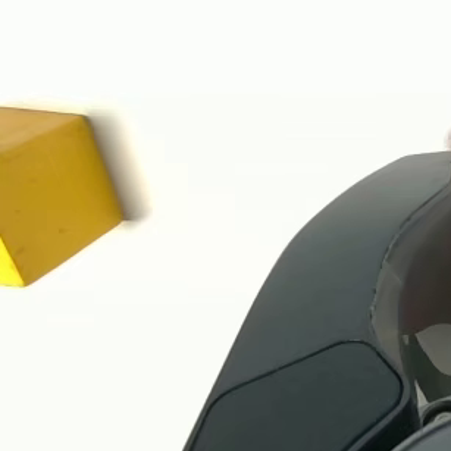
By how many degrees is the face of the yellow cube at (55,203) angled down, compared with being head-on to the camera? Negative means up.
6
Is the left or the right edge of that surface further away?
right
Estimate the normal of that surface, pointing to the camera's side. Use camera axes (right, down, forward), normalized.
(0.81, 0.09, -0.58)
